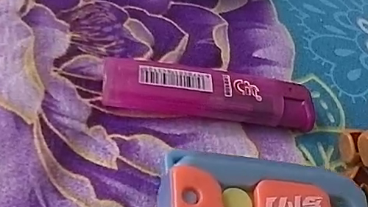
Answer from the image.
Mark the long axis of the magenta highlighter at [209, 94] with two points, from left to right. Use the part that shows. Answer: [102, 80] and [316, 113]
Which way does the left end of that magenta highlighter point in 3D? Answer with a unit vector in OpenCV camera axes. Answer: (-0.97, -0.13, -0.21)
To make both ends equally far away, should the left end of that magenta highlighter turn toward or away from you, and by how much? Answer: turn it 16° away from me
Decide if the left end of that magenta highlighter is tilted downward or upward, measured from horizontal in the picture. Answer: upward
